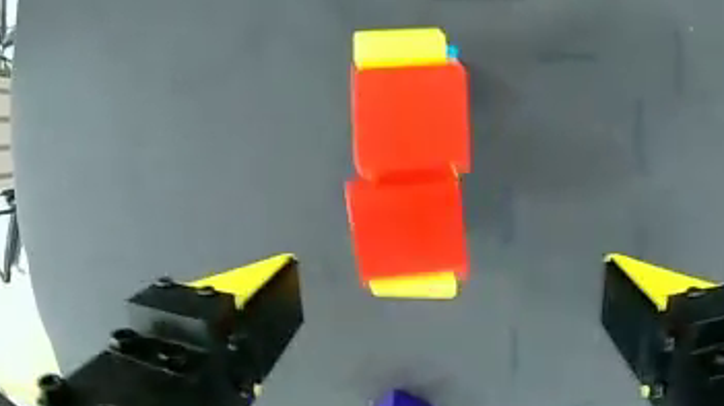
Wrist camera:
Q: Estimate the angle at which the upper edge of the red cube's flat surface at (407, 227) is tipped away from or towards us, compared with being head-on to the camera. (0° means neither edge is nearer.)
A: 15° towards us
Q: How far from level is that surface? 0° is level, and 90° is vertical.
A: 2°
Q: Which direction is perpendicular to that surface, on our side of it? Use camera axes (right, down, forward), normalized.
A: [-0.12, 0.20, -0.97]
